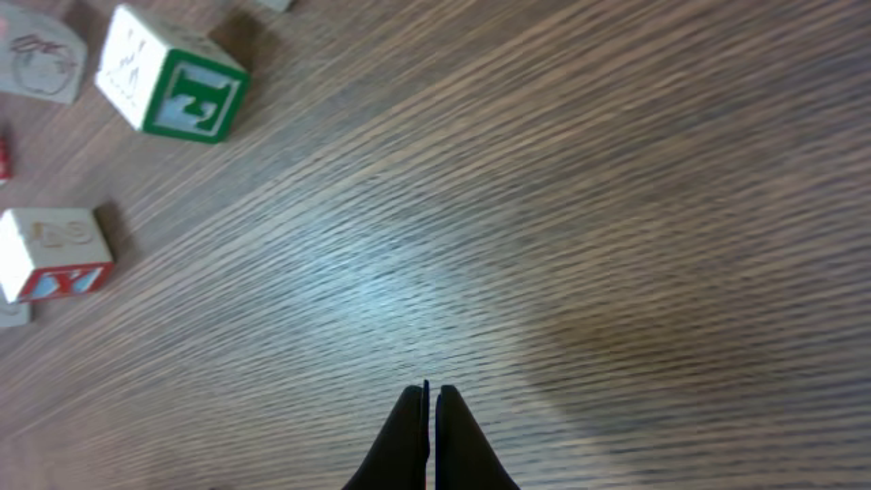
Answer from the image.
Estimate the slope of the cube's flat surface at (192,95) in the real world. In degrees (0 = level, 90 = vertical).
83°
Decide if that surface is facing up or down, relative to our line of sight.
Down
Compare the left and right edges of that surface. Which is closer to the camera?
The left edge
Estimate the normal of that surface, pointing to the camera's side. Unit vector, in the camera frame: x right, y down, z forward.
[0.65, 0.62, -0.44]
